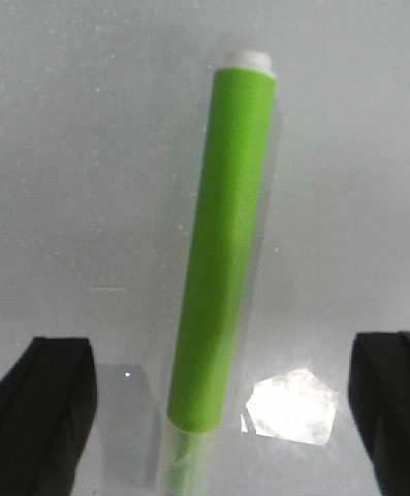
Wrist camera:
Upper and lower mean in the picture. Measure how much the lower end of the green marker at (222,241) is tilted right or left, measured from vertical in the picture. 9° left.
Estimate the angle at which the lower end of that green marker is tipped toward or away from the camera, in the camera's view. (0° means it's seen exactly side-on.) 7° away.
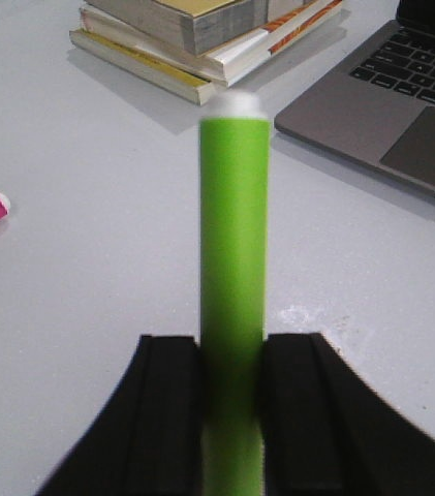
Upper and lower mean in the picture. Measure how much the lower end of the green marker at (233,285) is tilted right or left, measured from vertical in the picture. 0°.
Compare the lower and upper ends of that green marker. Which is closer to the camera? Upper.
